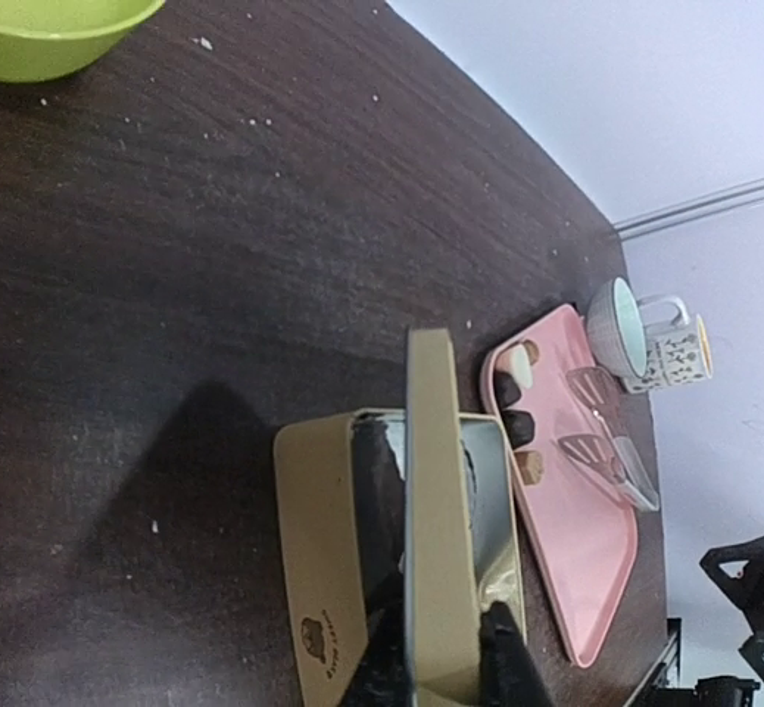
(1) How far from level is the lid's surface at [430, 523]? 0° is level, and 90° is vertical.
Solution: 53°
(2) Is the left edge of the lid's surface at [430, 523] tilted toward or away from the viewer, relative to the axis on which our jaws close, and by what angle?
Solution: 5° toward
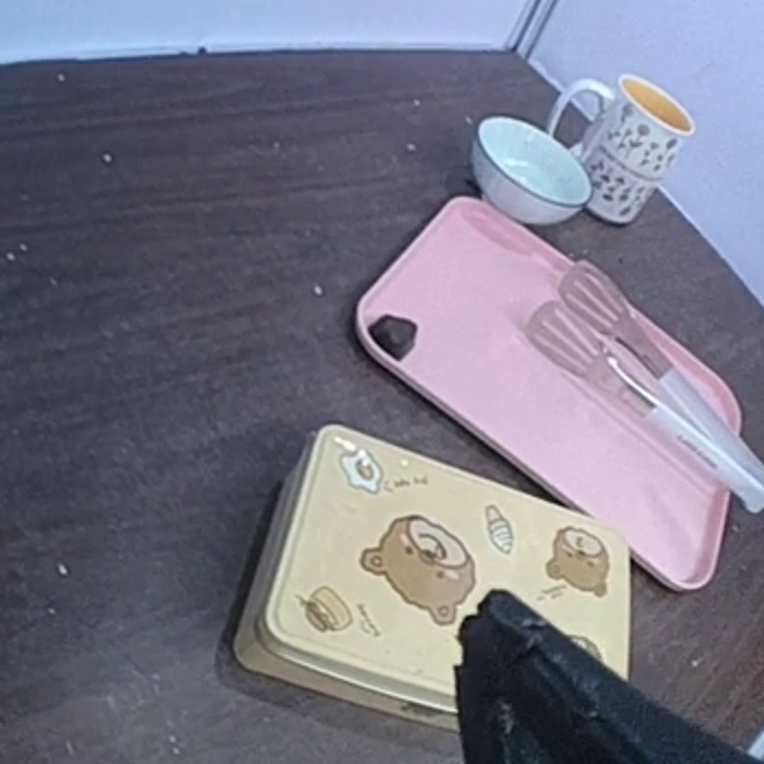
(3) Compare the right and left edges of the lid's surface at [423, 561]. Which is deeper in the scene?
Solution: right
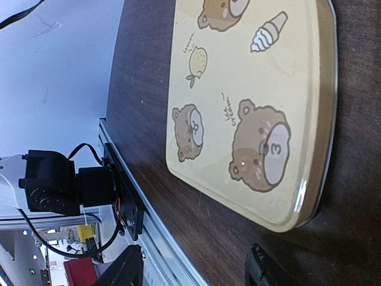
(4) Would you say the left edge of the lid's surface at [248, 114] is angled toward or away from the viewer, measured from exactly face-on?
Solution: away
